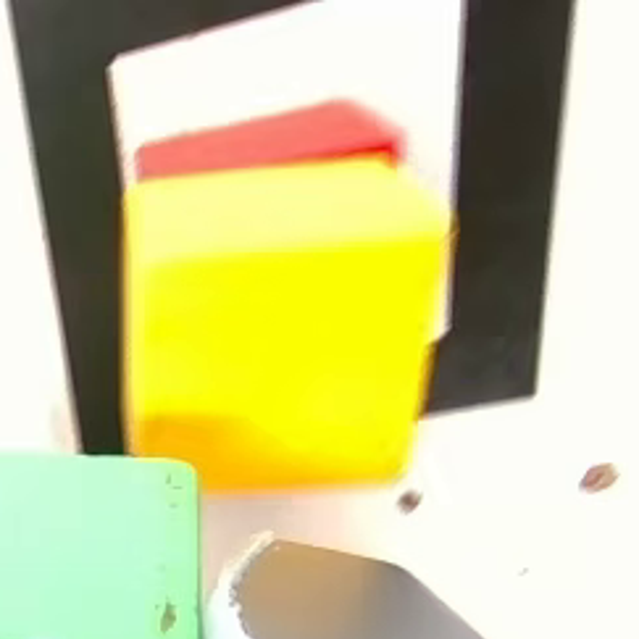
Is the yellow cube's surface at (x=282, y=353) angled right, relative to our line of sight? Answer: Yes.
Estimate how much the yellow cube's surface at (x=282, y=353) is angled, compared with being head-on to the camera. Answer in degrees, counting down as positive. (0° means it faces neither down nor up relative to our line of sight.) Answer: 20
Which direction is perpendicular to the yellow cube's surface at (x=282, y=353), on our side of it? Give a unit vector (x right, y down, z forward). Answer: [0.17, 0.31, -0.93]
